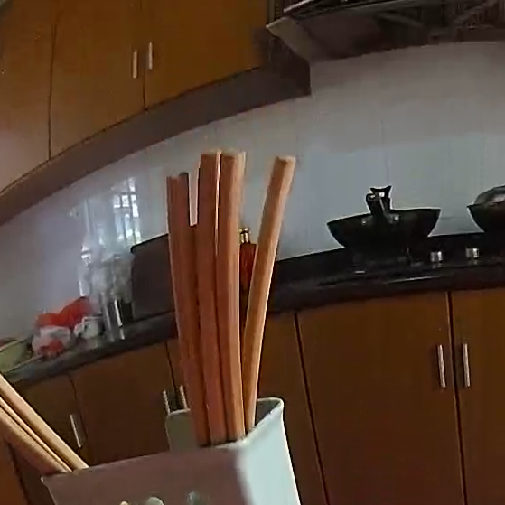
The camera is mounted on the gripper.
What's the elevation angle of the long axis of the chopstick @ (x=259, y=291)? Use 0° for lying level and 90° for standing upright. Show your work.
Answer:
Ends: upper (x=285, y=156); lower (x=245, y=430)
Axis, lower to upper (right, down, forward): [0.09, -0.92, -0.38]
Up: [-0.16, -0.99, 0.04]
Result: 61 degrees
